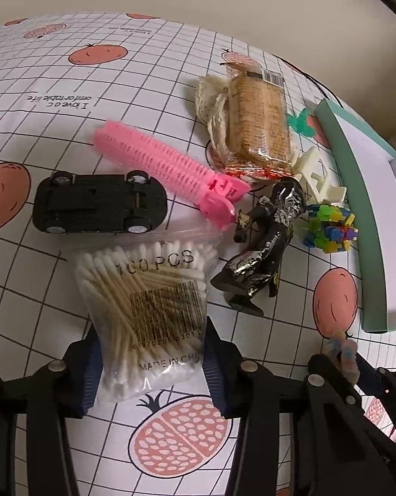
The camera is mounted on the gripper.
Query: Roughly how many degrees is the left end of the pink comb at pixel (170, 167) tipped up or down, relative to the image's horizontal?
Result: up by 28 degrees
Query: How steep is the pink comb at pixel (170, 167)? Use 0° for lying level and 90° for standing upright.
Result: 1 degree
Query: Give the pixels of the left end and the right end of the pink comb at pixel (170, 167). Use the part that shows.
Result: (94, 133) and (241, 209)
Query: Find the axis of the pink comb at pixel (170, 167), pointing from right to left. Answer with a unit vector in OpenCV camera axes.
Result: [-0.86, -0.50, -0.12]
